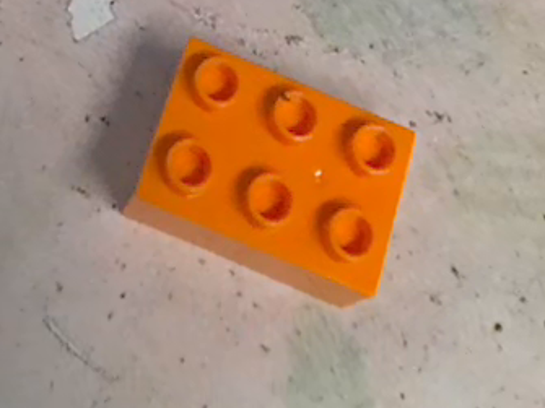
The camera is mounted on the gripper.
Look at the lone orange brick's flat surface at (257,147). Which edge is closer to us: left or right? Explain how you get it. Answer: Normal (right, down, forward): x=0.18, y=-0.13, z=-0.97
Result: Left
